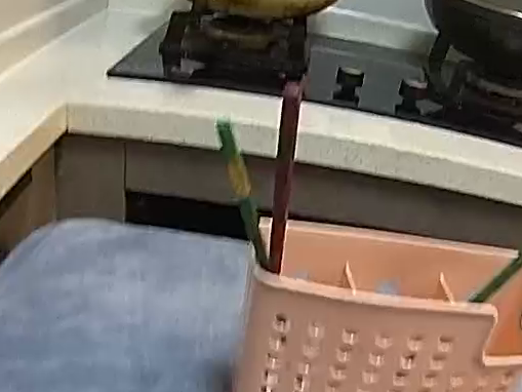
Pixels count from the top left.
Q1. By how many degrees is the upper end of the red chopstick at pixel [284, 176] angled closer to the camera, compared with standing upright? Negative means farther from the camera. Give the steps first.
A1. Ends: upper [293, 80]; lower [274, 273]
Axis, lower to upper (right, down, forward): x=0.05, y=-0.77, z=-0.63
Up: x=0.14, y=-0.88, z=-0.46
Result: 12

